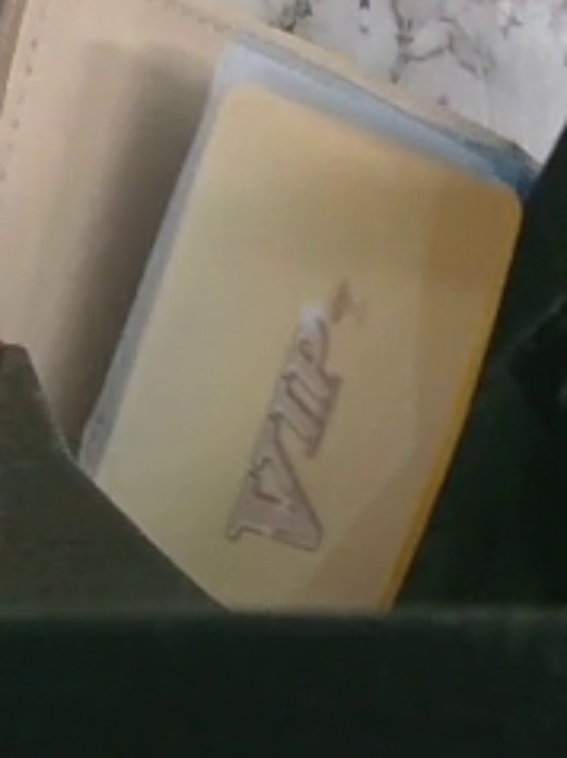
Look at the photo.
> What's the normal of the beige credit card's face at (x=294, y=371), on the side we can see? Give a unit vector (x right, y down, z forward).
[0.67, 0.20, -0.72]
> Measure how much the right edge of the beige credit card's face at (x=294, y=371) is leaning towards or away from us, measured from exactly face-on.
43 degrees away
